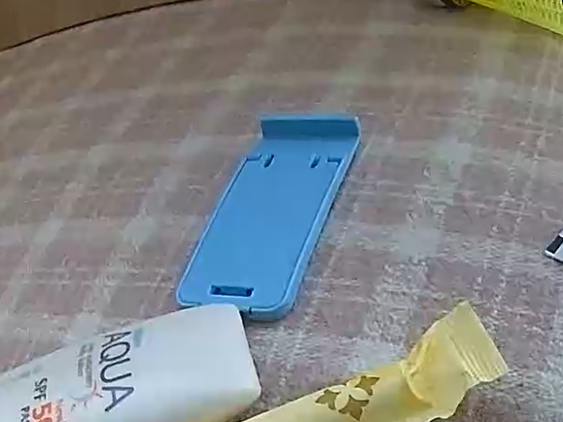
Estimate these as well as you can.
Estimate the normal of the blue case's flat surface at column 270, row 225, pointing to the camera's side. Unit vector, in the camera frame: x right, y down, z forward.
x=-0.24, y=-0.68, z=-0.69
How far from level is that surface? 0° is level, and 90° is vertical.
0 degrees
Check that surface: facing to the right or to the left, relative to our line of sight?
Left
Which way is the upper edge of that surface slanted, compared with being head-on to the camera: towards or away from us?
Away
